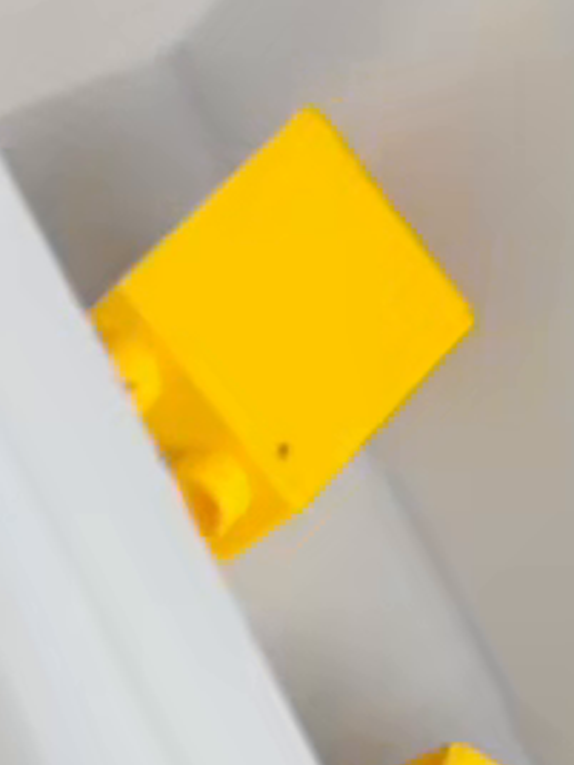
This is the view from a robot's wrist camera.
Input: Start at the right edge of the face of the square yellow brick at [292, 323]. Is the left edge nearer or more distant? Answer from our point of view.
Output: nearer
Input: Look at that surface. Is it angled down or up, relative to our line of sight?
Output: up
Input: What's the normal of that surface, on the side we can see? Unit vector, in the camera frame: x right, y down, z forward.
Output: (0.56, -0.40, -0.72)
